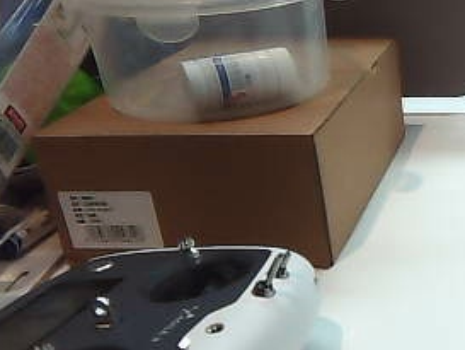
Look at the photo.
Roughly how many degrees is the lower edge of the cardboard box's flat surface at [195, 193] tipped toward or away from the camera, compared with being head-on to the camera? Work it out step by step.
Normal (right, down, forward): x=-0.37, y=0.42, z=-0.83
Result: away by 29 deg
